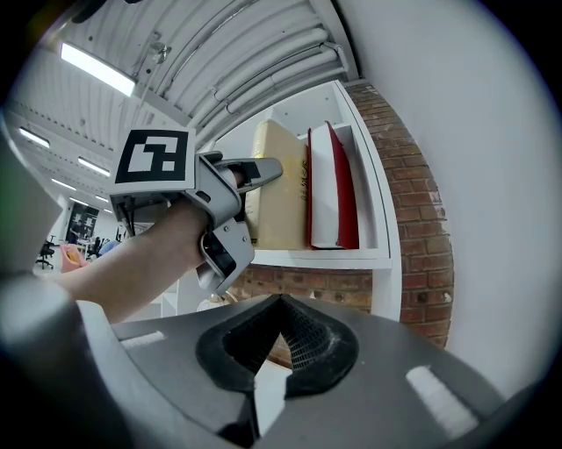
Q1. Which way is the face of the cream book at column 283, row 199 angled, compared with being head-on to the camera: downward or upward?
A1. Upward

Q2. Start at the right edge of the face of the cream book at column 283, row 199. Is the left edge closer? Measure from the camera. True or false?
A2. True

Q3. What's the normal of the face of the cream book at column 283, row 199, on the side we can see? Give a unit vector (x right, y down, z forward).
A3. x=0.68, y=-0.13, z=-0.72

